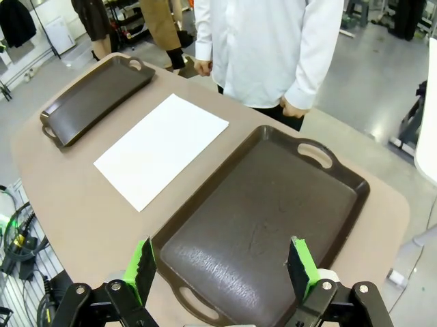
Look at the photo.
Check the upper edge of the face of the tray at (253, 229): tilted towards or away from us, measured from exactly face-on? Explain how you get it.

Normal (right, down, forward): [-0.11, -0.56, -0.82]
Result: Away

